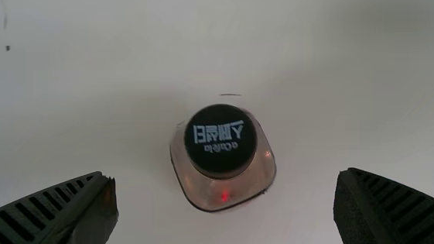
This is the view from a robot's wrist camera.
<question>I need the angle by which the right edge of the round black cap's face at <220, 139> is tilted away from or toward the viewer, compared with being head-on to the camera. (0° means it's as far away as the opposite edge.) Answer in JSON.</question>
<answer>{"direction": "toward", "degrees": 1}</answer>
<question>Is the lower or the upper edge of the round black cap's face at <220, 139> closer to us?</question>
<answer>The lower edge</answer>
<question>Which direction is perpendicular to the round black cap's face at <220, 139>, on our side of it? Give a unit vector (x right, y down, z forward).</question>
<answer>x=-0.02, y=-0.34, z=-0.94</answer>
